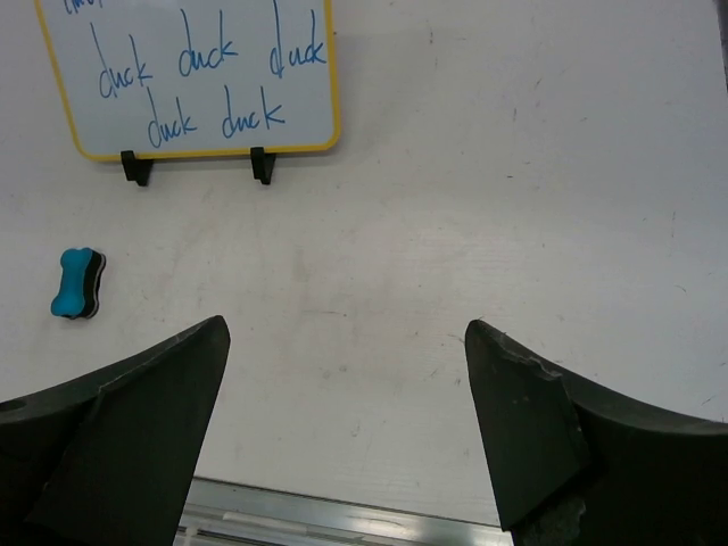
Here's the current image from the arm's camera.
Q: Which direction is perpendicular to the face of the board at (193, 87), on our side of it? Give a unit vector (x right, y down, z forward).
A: x=-0.20, y=0.35, z=-0.91
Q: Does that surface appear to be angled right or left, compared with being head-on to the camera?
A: left
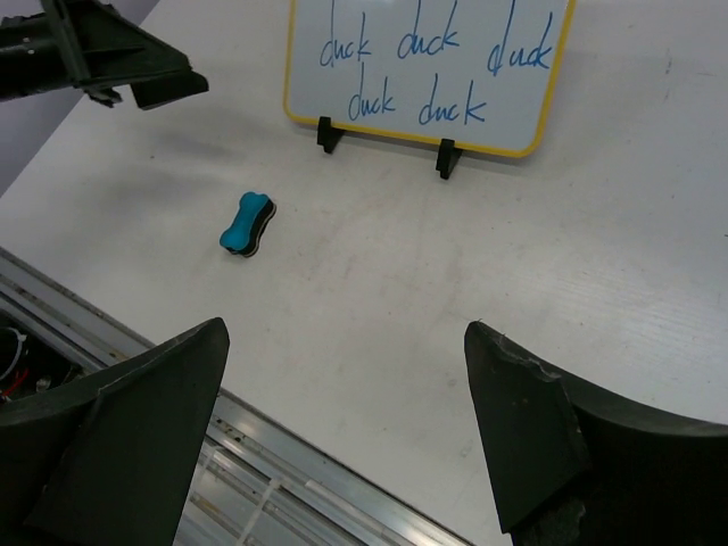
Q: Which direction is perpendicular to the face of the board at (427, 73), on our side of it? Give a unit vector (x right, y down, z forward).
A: x=-0.51, y=0.20, z=-0.84
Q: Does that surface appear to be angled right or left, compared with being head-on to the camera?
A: left
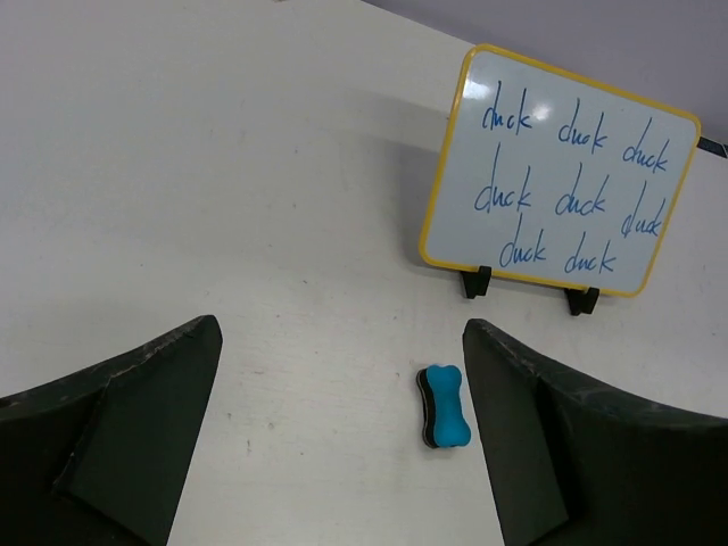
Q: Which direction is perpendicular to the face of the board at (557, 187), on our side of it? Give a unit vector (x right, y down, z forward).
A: x=0.26, y=0.27, z=-0.93
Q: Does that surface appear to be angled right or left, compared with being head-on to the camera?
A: right
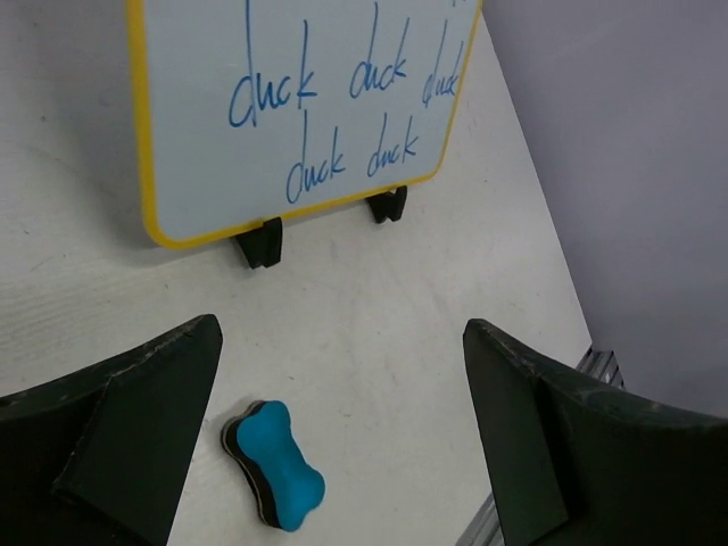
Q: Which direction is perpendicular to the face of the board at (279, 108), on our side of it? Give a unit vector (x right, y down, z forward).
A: x=0.78, y=0.40, z=-0.49
